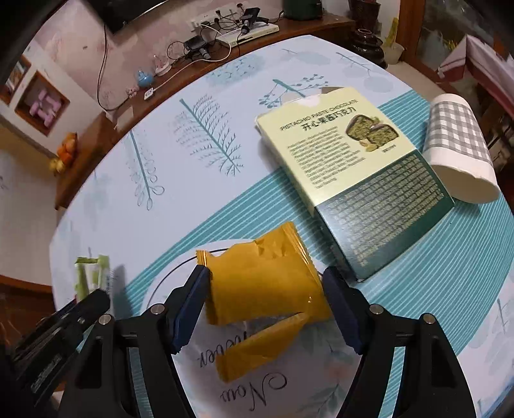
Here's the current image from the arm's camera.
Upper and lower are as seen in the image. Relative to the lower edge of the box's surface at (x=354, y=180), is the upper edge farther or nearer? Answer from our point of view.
farther
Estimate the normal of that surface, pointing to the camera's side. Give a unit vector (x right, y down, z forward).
x=-0.23, y=-0.33, z=-0.92
